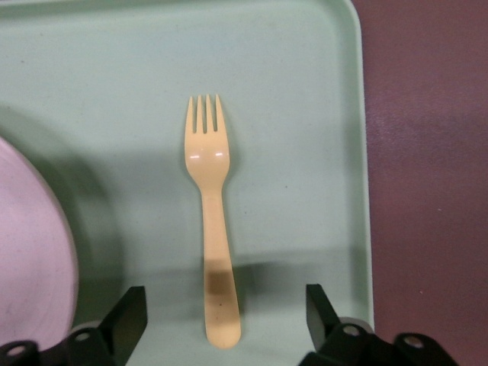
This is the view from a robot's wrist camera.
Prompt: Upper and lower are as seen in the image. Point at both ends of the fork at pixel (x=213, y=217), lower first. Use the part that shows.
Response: (x=225, y=348) and (x=203, y=95)

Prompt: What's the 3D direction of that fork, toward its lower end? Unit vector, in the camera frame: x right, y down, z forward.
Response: (0.07, 0.99, 0.08)

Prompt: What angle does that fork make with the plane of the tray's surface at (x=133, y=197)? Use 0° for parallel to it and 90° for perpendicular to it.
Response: 1 deg

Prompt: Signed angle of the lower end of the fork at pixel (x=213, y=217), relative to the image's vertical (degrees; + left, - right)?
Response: -5

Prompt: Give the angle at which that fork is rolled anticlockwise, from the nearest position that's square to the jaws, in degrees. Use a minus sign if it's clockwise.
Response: 4

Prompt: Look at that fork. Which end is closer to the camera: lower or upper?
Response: upper

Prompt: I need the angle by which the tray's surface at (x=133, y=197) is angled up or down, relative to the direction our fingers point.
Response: 1 deg up

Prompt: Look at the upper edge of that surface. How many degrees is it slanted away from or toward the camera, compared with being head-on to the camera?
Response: 9 deg toward

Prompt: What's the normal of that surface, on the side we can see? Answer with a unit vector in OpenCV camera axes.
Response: (-0.01, 0.10, -0.99)

